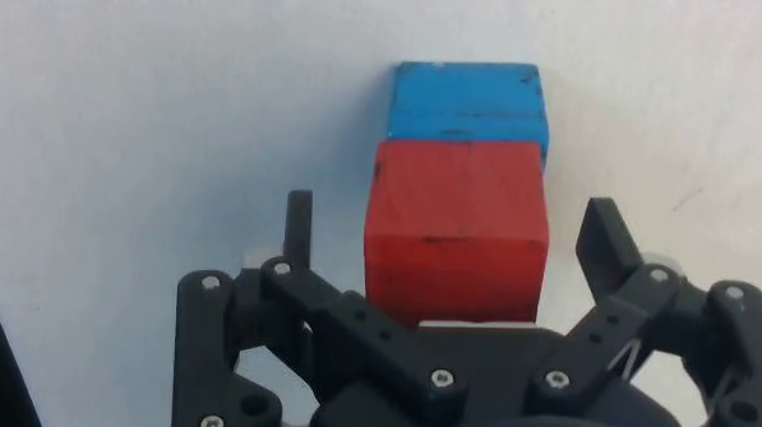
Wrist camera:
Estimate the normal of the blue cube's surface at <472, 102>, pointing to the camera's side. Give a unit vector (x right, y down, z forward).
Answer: (-0.01, -0.81, -0.59)
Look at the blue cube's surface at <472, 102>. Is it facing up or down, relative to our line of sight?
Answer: up
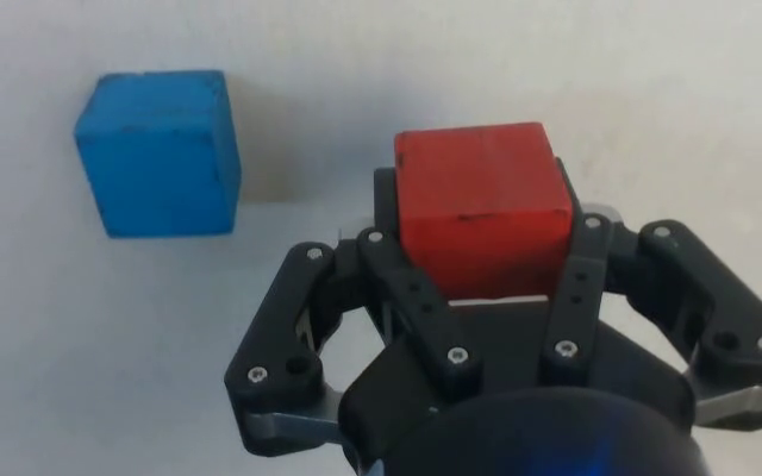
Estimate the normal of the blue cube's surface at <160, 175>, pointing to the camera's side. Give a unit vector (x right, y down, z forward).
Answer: (0.08, 0.58, -0.81)
